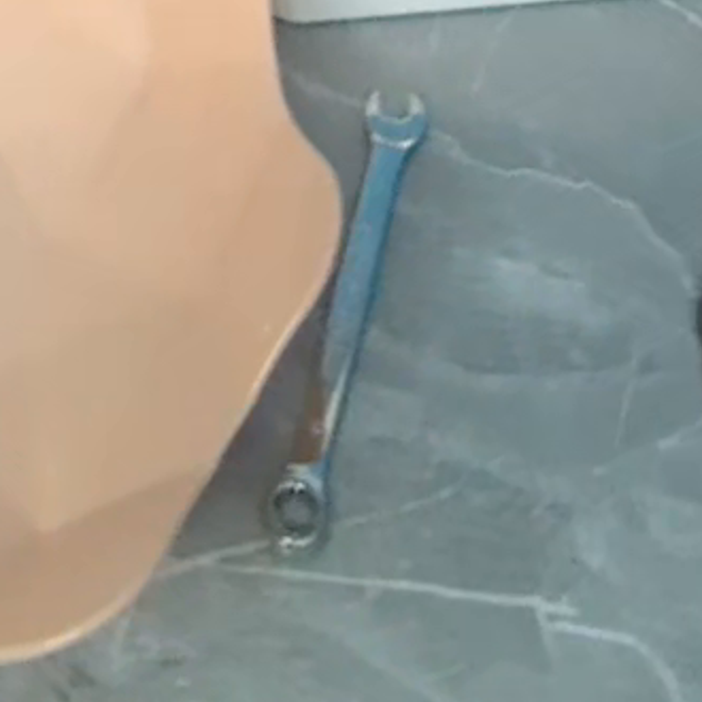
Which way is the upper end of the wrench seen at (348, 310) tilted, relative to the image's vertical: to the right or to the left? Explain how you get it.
Ends: upper (404, 91); lower (286, 554)
Result: Right
